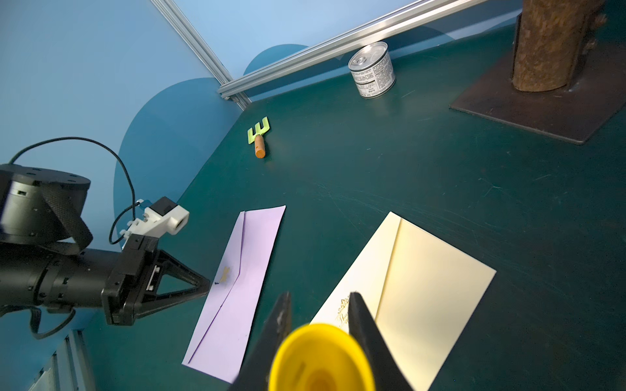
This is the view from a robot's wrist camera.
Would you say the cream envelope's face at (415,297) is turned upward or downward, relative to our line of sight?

Upward

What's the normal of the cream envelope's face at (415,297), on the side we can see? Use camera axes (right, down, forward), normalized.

[-0.47, -0.57, -0.68]

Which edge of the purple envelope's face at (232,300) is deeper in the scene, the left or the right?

The left edge

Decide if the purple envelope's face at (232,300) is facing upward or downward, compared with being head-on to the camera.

Upward

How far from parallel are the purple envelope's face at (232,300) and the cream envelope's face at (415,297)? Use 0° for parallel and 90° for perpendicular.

1 degree

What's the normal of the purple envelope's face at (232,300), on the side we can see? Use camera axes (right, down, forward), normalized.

[-0.48, -0.56, -0.67]

